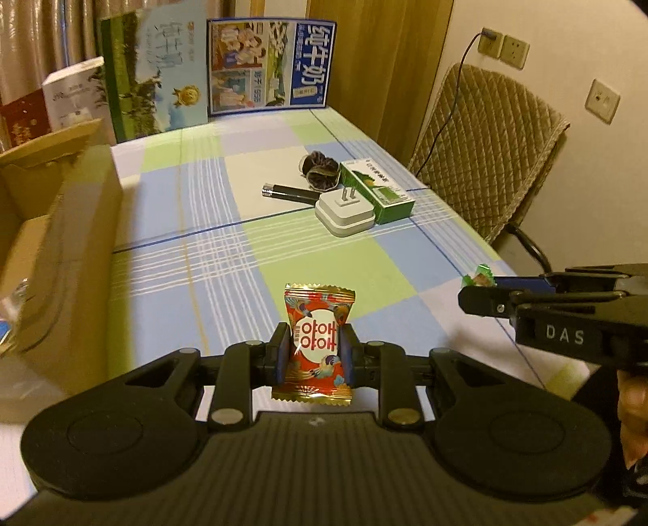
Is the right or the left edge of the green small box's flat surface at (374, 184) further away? The right edge.
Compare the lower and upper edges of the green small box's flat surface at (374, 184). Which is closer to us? The lower edge.
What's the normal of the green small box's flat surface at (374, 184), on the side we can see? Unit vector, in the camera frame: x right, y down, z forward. (0.11, -0.64, -0.76)
